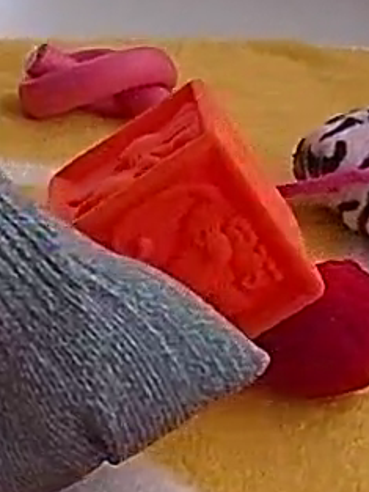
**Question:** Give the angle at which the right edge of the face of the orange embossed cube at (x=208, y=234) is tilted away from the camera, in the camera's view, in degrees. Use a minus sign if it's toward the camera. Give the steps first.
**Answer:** Normal (right, down, forward): x=0.09, y=0.34, z=-0.94
Result: 7

